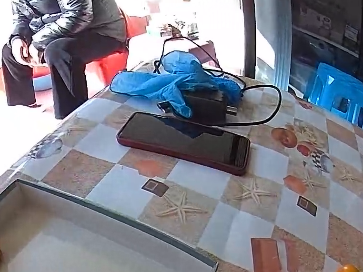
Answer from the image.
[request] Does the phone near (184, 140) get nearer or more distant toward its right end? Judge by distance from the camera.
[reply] nearer
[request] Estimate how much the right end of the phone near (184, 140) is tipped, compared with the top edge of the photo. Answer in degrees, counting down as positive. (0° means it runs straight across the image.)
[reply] 16
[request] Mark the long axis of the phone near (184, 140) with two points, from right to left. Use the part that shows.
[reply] (248, 161) and (118, 124)
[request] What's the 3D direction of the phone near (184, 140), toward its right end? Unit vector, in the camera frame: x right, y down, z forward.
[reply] (0.95, 0.22, -0.23)
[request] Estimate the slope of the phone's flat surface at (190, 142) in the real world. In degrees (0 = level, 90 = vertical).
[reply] 1°
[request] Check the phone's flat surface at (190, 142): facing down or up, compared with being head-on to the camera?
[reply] up
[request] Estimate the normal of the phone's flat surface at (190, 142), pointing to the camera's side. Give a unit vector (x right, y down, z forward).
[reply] (0.05, -0.83, -0.55)
